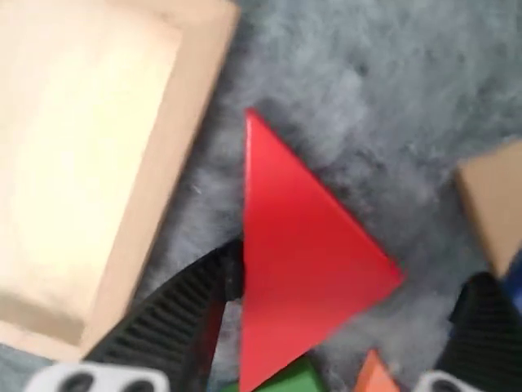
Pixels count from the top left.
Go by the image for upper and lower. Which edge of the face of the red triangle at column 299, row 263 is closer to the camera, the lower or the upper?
Upper
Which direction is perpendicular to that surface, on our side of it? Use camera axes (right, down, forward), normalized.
(-0.04, 0.39, -0.92)
